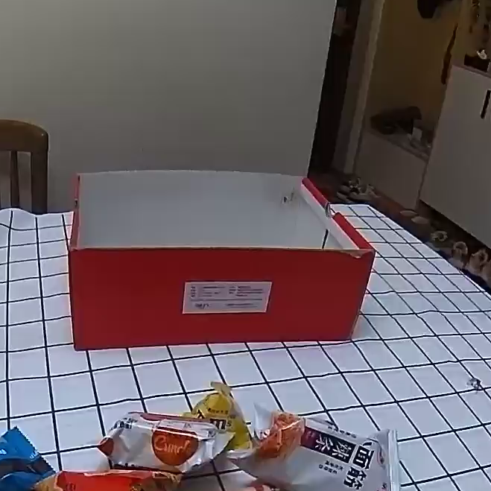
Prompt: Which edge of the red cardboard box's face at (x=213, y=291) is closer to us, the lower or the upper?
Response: the upper edge

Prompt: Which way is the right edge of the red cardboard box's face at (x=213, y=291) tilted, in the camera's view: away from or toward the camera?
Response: away from the camera

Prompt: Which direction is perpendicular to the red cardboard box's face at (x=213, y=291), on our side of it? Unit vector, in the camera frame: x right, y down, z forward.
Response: (0.22, 0.49, -0.85)

